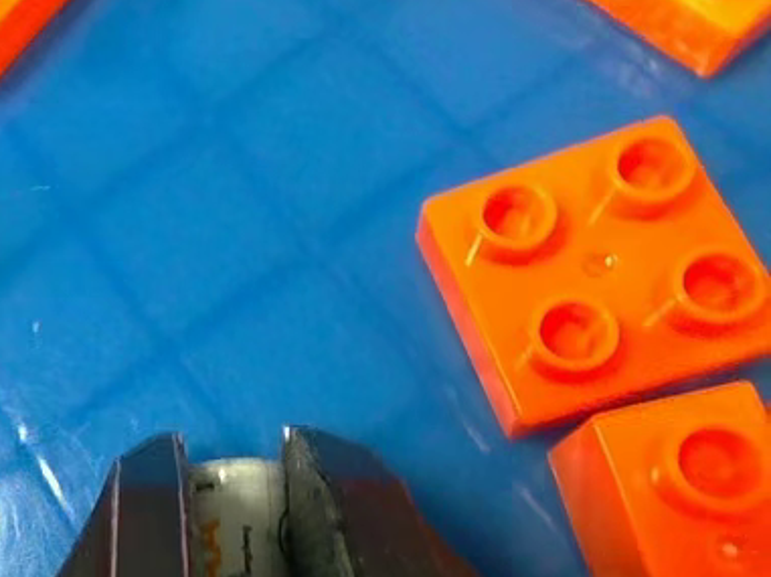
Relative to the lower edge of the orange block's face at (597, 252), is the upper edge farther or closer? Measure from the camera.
Farther

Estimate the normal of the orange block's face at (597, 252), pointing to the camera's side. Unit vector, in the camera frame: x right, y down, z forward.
x=0.07, y=-0.39, z=-0.92

